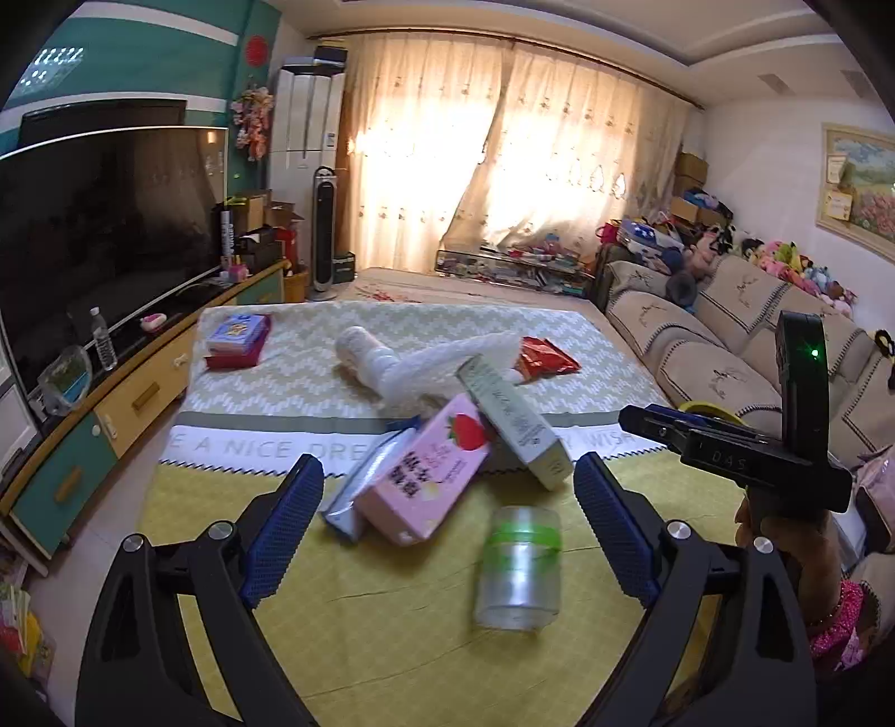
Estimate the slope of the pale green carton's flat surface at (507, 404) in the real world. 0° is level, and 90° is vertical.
35 degrees
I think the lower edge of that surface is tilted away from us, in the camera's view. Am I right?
no
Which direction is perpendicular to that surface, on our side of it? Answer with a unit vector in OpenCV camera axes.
x=-0.39, y=-0.60, z=-0.70
